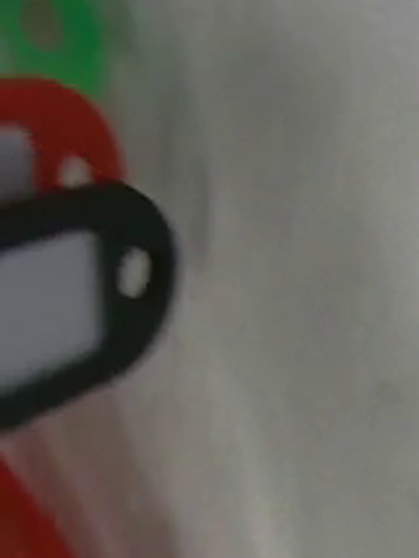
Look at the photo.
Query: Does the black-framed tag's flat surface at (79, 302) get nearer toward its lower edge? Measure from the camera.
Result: nope
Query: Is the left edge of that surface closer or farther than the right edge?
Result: closer
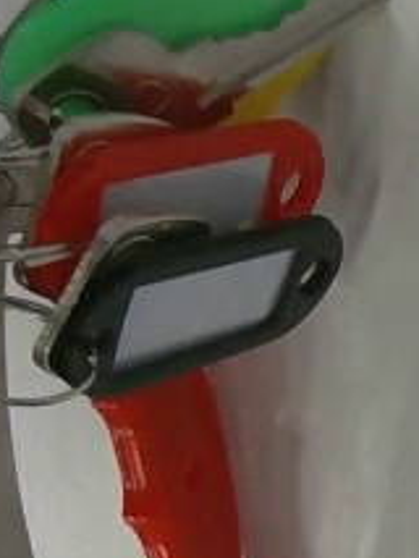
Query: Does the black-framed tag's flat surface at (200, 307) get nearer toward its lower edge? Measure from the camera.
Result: nope
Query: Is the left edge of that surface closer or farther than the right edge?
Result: closer
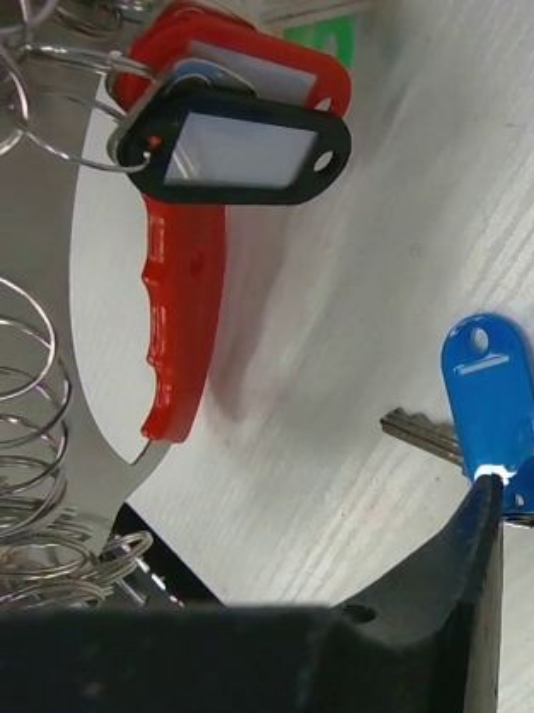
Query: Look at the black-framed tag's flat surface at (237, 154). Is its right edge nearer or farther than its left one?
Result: farther
